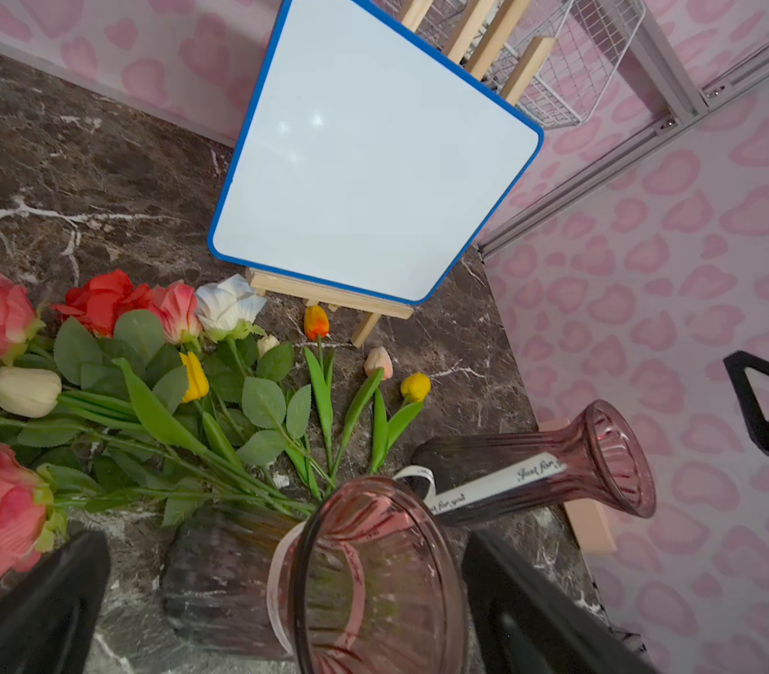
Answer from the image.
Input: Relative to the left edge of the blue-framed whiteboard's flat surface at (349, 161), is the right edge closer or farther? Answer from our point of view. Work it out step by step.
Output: Normal (right, down, forward): x=0.37, y=0.69, z=-0.62
Result: Farther
